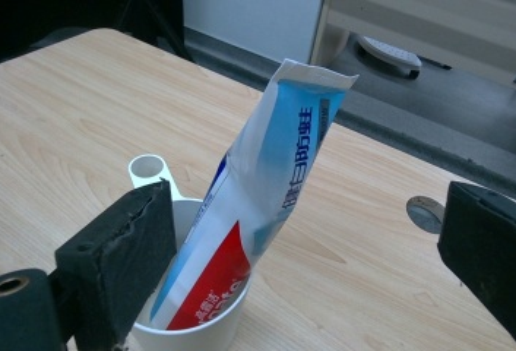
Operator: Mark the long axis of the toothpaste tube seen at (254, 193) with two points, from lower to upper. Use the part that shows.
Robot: (174, 337) and (327, 60)
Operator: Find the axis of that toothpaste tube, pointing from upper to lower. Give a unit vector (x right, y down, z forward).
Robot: [-0.45, 0.83, 0.32]
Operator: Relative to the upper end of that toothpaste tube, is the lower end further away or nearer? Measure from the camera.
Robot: Further away.
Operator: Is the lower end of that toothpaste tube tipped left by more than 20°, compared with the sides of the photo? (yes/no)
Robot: Yes.
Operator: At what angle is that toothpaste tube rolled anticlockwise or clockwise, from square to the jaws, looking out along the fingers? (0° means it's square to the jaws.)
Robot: Clockwise by 28°.
